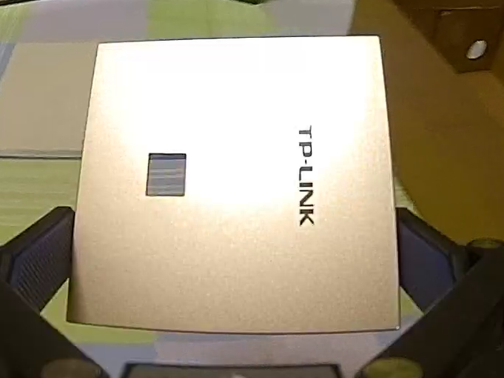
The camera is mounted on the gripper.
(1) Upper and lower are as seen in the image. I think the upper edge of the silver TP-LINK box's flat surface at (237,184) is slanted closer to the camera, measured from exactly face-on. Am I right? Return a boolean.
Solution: False
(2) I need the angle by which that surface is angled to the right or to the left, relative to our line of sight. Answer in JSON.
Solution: {"direction": "left", "degrees": 5}
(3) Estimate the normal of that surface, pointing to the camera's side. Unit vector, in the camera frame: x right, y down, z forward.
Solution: [-0.05, -0.28, -0.96]
